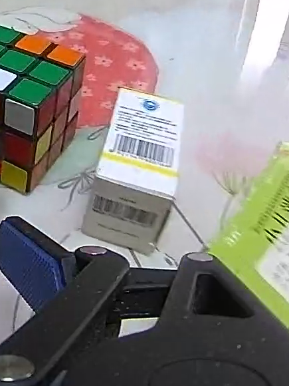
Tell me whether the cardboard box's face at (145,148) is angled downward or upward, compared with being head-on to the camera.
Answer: up
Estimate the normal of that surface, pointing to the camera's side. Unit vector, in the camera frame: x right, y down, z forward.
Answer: [0.23, -0.66, -0.71]
